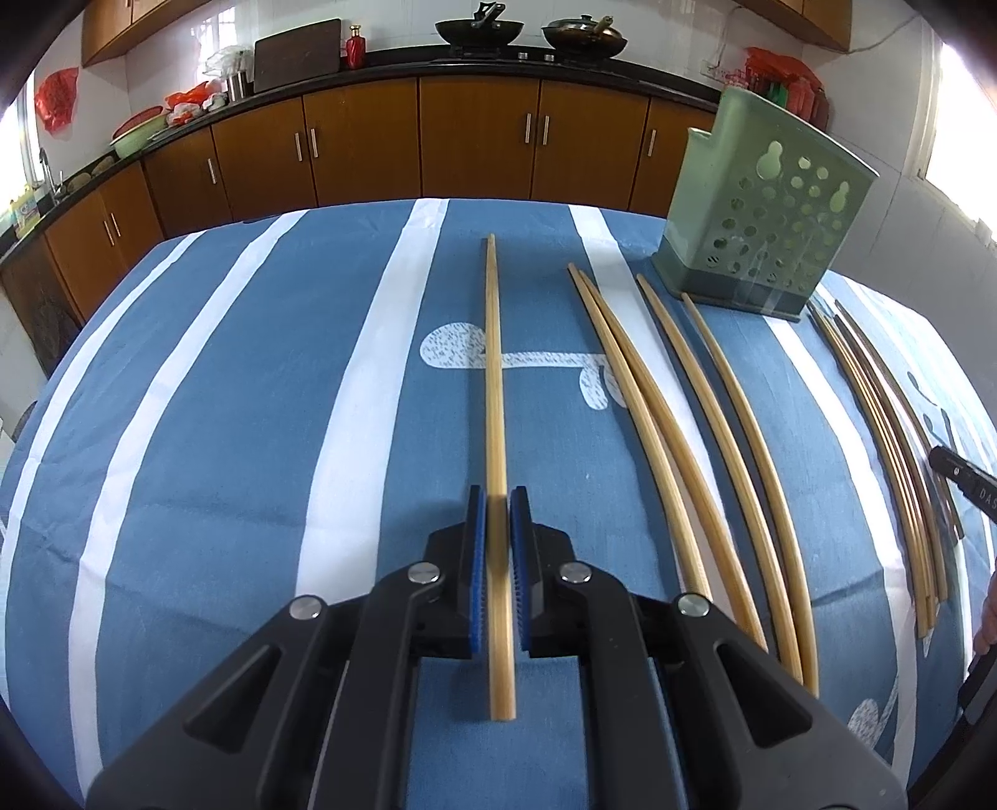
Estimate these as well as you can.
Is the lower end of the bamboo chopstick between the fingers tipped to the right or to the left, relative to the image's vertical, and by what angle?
right by 1 degree

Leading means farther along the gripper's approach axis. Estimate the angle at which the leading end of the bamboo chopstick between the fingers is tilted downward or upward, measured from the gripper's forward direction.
up by 35 degrees

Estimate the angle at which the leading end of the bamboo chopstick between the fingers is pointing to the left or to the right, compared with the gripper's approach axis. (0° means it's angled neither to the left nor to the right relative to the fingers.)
left by 1 degree

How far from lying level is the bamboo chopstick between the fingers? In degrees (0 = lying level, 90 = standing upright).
1 degree

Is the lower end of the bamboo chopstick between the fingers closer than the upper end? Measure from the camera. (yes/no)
yes

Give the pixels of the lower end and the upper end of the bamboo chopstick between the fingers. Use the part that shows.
(502, 720) and (490, 234)

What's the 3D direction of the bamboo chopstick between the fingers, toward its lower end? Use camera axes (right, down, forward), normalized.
(0.02, 0.77, -0.64)

